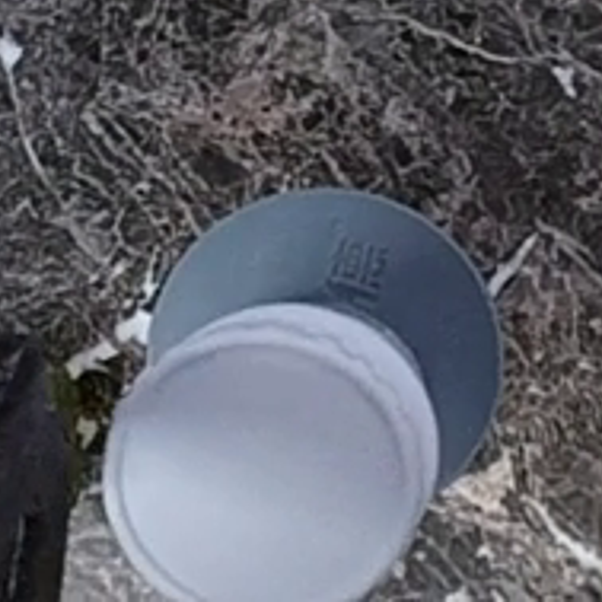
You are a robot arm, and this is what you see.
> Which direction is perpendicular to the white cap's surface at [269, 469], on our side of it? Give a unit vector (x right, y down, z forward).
[-0.21, 0.09, -0.97]
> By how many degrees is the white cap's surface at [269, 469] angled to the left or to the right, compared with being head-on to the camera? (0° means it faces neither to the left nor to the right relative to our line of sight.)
14° to the left
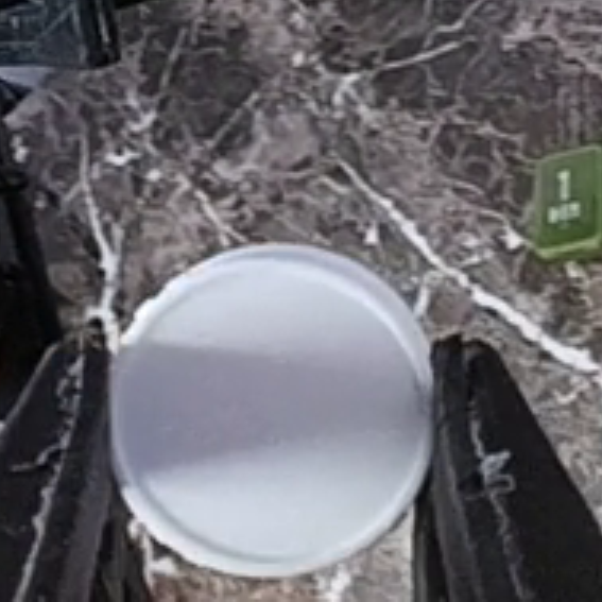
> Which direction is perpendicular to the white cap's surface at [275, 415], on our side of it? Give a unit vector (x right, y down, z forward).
[-0.01, 0.10, -0.99]
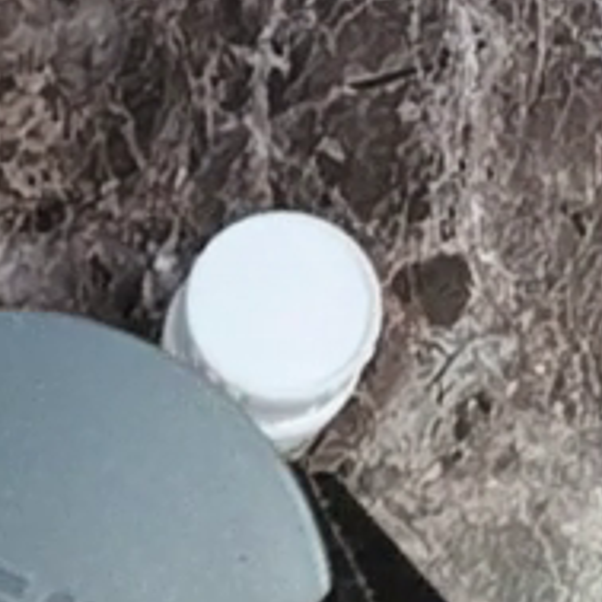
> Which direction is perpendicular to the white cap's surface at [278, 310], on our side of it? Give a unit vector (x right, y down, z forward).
[0.16, -0.27, -0.95]
